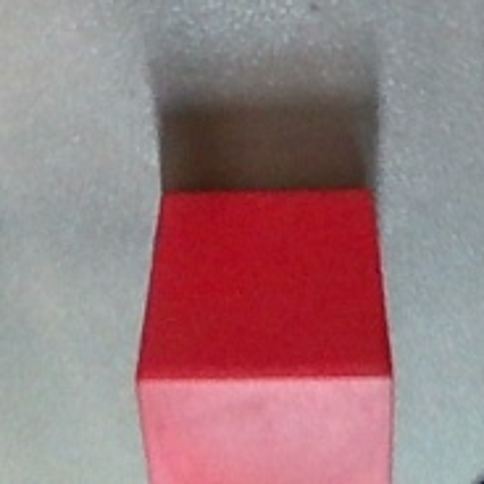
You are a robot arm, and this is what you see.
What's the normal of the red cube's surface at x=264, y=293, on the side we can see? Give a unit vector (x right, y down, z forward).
x=-0.03, y=-0.71, z=-0.71
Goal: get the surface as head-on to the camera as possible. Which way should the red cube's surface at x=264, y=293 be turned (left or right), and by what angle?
turn it right by 2 degrees
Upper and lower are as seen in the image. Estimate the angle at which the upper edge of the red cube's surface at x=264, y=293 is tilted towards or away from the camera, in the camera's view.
away from the camera by 42 degrees
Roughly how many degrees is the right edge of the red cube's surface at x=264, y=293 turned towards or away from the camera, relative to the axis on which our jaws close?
0 degrees
